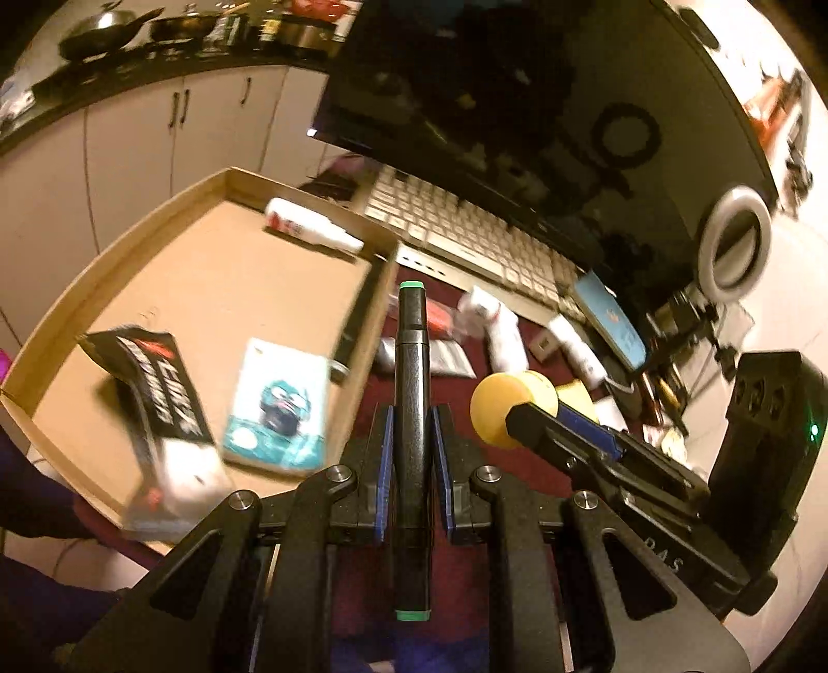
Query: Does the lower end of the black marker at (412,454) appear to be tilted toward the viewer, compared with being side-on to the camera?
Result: Yes.
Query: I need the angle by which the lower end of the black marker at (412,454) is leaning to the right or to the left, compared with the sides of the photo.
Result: 0 degrees.
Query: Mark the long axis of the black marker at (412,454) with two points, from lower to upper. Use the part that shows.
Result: (412,623) and (412,281)
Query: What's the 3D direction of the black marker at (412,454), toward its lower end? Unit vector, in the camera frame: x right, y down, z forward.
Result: (0.00, 0.86, -0.50)
